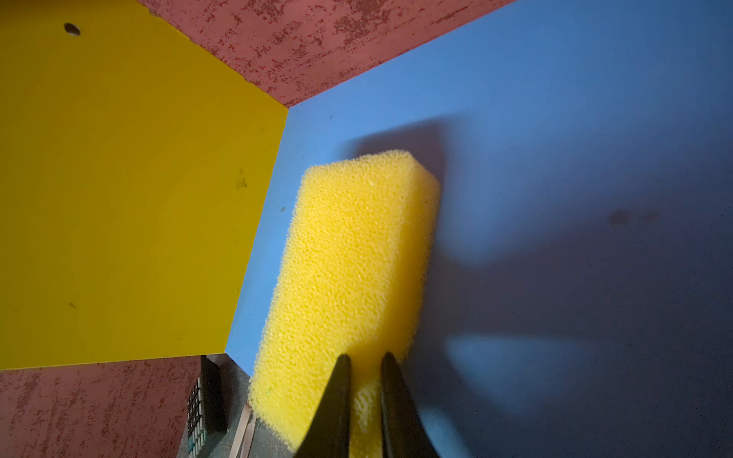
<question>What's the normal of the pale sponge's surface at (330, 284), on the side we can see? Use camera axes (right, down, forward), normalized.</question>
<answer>[-0.59, -0.25, -0.77]</answer>
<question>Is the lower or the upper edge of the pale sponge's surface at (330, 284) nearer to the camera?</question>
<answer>lower</answer>
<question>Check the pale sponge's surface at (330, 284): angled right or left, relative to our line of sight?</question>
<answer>left</answer>
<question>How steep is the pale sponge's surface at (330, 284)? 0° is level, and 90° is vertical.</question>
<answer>3 degrees</answer>
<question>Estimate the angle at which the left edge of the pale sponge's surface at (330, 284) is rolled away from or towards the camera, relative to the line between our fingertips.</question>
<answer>37 degrees away</answer>
